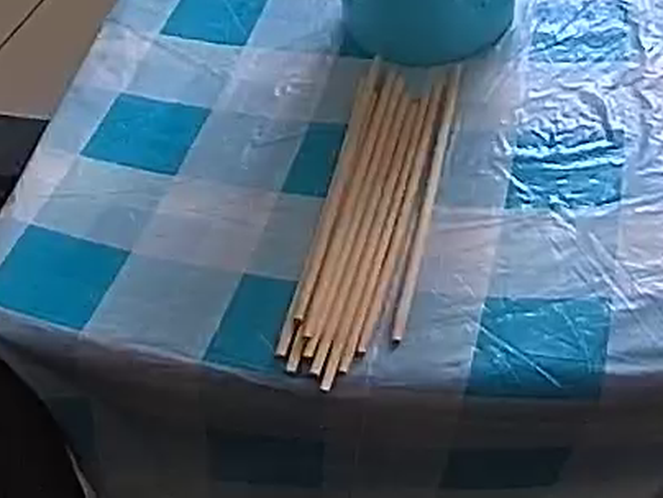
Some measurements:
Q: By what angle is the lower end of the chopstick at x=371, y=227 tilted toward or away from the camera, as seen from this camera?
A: Toward the camera by 39°.
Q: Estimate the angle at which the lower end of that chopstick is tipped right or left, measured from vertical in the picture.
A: Left by 20°.
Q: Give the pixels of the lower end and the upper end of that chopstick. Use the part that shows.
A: x=309, y=386 and x=426, y=62
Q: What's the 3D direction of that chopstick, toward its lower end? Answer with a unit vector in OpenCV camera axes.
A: (-0.26, 0.77, -0.59)
